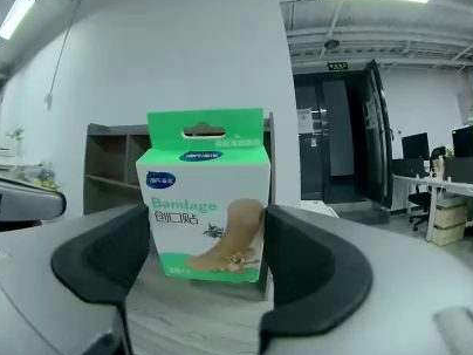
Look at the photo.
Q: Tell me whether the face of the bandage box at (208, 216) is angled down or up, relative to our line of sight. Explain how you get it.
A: Normal (right, down, forward): (0.09, 0.48, -0.87)
Result: Down.
